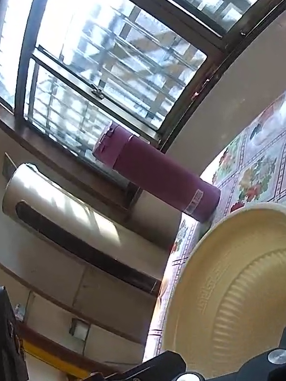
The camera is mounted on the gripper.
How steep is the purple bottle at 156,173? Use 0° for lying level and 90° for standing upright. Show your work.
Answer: Ends: left 100,136; right 214,210
Axis, right to left (right, down, forward): x=-0.86, y=-0.51, z=-0.02
Up: x=-0.87, y=-0.49, z=-0.03
Result: 89°.
